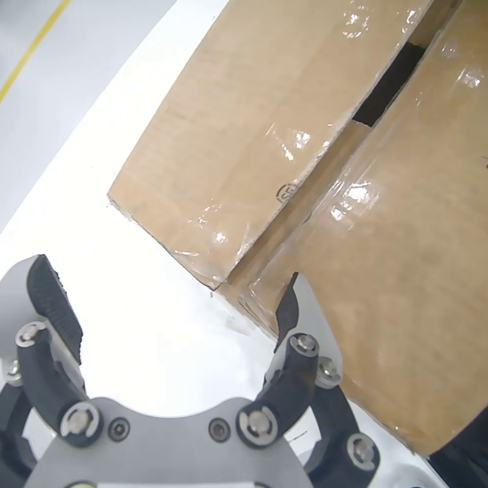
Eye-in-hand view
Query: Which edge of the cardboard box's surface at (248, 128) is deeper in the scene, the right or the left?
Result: the left edge
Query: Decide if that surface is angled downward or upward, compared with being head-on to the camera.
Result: upward
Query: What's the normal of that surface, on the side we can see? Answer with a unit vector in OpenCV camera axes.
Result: (-0.13, -0.14, -0.98)
